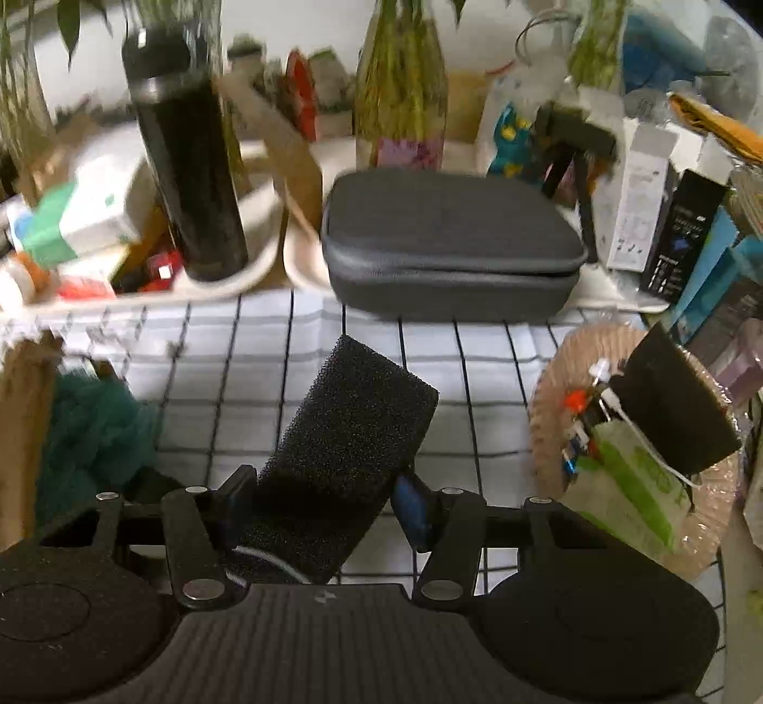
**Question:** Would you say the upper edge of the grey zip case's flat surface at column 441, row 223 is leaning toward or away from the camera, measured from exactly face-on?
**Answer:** away

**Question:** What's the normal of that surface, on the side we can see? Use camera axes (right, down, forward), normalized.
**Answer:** [0.00, -0.63, -0.78]

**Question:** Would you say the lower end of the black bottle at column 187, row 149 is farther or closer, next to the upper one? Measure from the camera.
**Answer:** farther

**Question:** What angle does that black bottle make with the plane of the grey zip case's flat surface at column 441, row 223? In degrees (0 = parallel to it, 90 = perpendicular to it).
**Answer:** 83 degrees

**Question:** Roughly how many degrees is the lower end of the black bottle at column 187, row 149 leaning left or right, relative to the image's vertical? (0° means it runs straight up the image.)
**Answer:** right by 16 degrees

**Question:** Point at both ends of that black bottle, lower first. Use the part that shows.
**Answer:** column 228, row 277 and column 154, row 24

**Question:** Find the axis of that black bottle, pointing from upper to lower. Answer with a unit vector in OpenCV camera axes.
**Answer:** [-0.07, 0.55, 0.83]

